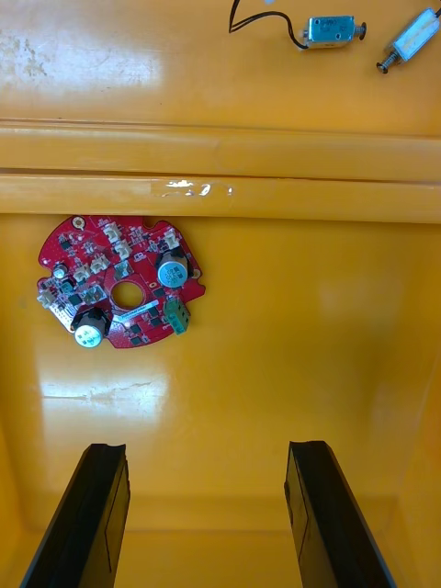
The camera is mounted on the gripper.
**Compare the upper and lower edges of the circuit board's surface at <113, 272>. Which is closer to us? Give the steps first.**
Normal (right, down, forward): (0.11, 0.48, -0.87)
Result: upper

